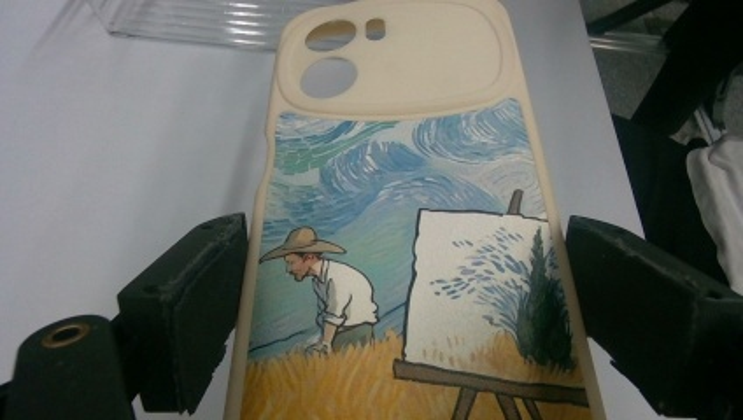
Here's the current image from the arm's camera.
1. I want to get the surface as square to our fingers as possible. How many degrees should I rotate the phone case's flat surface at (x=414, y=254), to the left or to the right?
turn it 1 degree to the right
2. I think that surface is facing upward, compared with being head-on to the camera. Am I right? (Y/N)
Y
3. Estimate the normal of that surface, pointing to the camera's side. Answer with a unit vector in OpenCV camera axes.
(-0.01, -0.44, -0.90)
